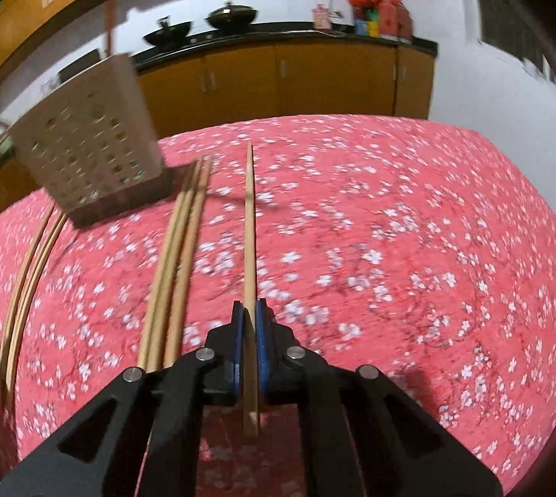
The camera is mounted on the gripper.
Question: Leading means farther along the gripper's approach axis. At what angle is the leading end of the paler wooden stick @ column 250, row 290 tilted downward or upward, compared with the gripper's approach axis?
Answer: 34 degrees up

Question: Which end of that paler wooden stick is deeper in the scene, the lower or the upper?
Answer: upper

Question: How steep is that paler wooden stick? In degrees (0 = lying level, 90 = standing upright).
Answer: 2 degrees

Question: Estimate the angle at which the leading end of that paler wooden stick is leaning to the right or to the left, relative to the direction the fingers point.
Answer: 0 degrees

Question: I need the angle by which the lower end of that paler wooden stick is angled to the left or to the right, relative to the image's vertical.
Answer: 0 degrees

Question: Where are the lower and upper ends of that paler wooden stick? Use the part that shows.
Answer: column 251, row 436 and column 249, row 141

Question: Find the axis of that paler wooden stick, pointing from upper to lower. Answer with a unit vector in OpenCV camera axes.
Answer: x=0.08, y=0.76, z=-0.65

